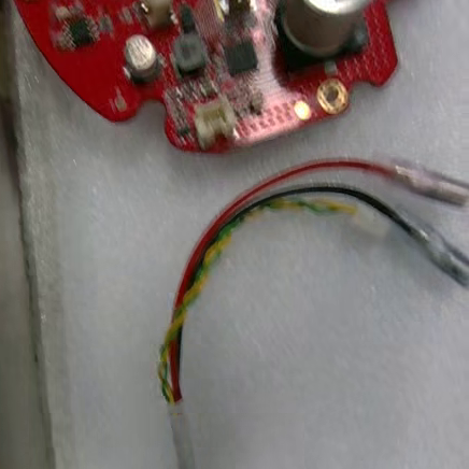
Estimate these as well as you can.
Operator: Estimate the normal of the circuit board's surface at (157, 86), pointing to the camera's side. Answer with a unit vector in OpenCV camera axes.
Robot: (0.01, -0.05, -1.00)
